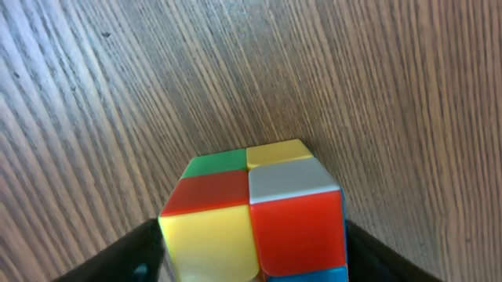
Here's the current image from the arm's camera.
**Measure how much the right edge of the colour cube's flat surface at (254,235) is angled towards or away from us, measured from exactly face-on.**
1 degree away

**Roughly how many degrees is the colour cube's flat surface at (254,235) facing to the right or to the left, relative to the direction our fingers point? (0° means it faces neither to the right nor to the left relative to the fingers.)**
0 degrees

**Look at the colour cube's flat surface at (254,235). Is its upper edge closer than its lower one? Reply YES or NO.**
YES

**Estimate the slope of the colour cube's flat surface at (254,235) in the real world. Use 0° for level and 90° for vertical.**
2 degrees

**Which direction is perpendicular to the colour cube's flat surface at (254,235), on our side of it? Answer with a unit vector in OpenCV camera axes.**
[0.00, 0.24, -0.97]

